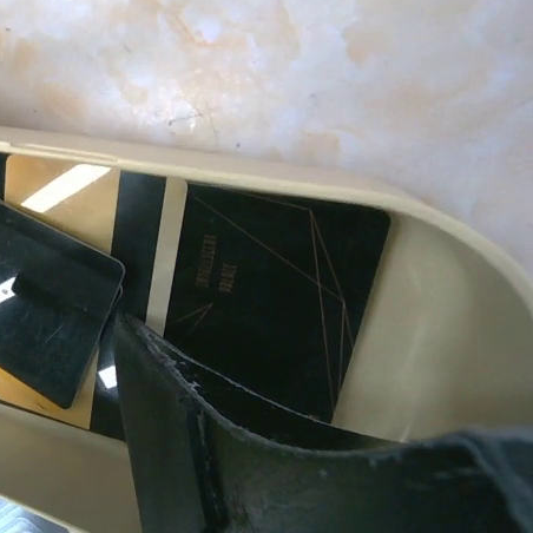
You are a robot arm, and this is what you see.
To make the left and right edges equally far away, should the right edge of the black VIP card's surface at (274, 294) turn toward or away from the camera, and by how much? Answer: 0 deg
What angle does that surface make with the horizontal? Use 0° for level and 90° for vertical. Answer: 1 deg
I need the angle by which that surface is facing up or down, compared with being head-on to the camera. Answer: 19 deg down
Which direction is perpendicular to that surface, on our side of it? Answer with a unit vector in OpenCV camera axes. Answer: x=0.00, y=0.27, z=-0.96
